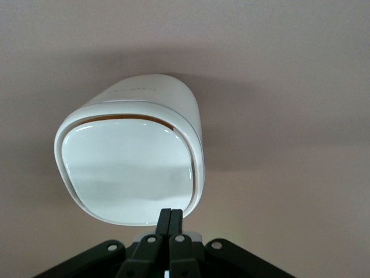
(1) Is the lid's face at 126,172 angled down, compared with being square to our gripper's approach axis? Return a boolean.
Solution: True
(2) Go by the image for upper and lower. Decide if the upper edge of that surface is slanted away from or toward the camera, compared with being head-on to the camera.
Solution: Toward.
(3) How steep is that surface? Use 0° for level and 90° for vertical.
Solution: 3 deg.
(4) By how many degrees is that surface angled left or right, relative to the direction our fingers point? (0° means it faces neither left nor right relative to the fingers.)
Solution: 1 deg left.
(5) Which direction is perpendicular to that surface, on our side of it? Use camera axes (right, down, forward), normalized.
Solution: [-0.02, 0.47, -0.88]
